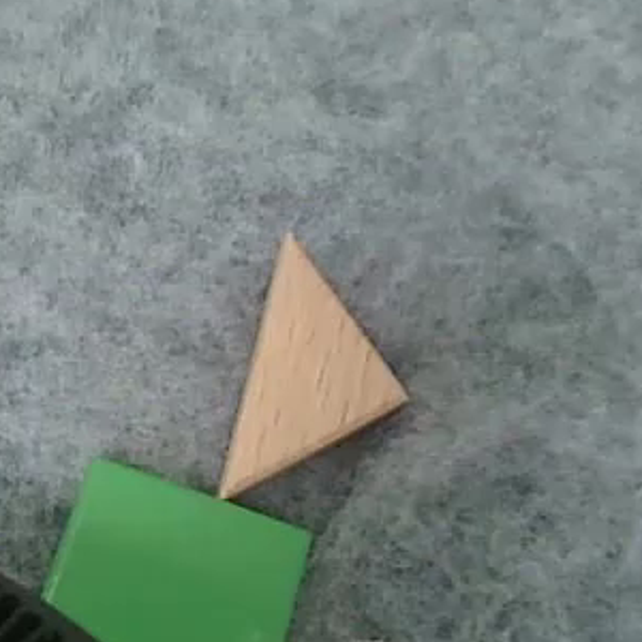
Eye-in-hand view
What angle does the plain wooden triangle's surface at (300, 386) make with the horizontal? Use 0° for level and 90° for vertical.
3 deg
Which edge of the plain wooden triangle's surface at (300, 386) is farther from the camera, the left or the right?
right
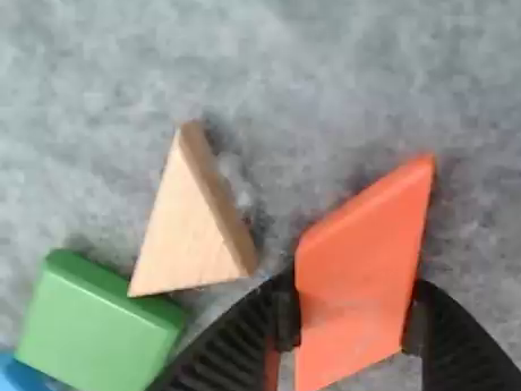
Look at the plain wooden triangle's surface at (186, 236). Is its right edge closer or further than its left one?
closer
